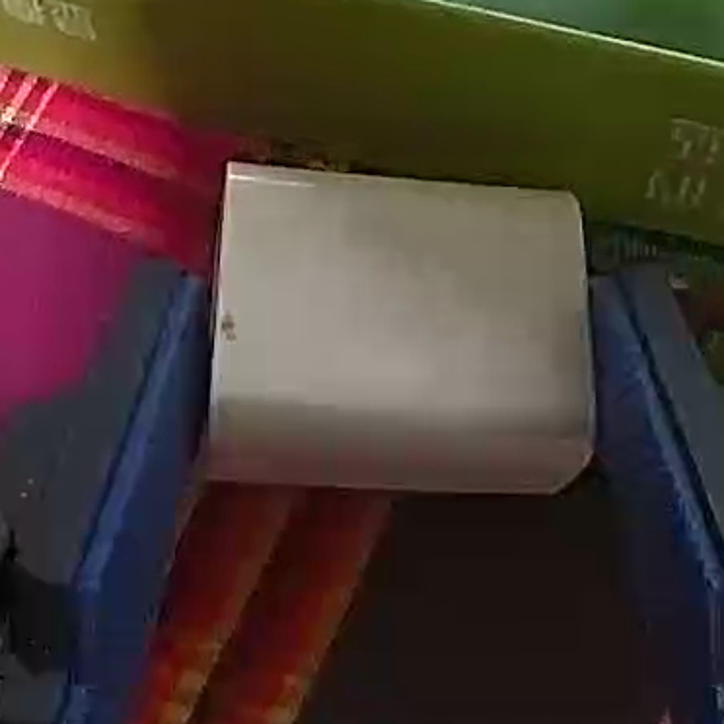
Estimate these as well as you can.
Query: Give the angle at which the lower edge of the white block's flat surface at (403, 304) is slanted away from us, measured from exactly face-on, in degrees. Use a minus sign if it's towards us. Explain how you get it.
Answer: Normal (right, down, forward): [0.11, -0.32, -0.94]
Result: -22
